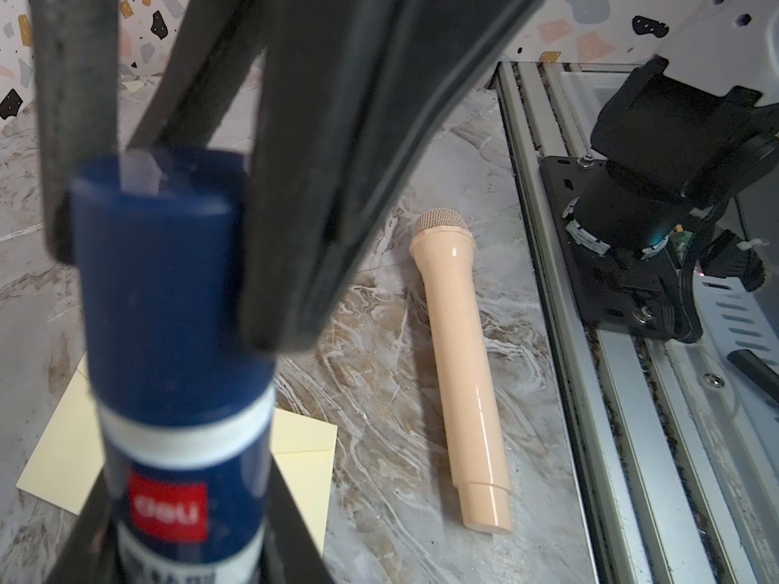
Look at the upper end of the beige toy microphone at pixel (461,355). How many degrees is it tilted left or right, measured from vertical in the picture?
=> left by 8 degrees
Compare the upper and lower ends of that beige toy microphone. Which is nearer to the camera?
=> lower
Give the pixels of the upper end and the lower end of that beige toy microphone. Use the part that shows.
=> (440,208) and (486,532)
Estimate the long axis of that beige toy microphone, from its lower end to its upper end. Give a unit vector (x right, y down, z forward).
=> [-0.02, -0.85, 0.53]
